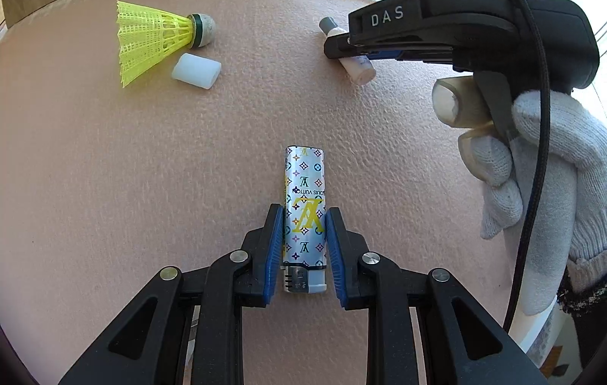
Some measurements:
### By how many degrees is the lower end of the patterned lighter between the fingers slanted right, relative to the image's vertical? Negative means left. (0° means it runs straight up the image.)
-2

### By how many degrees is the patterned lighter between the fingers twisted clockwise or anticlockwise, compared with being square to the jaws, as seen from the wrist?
2 deg clockwise.

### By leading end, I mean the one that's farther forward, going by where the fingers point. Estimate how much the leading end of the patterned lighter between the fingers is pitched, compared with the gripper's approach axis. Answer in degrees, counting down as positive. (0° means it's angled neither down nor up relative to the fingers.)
-47

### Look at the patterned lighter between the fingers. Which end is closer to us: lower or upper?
Lower.

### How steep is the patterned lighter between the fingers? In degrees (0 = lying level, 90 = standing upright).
4 deg.

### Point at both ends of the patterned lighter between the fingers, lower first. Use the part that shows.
column 302, row 292 and column 306, row 146

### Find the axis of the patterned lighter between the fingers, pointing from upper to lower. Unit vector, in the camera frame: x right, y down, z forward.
(-0.03, 0.96, -0.29)

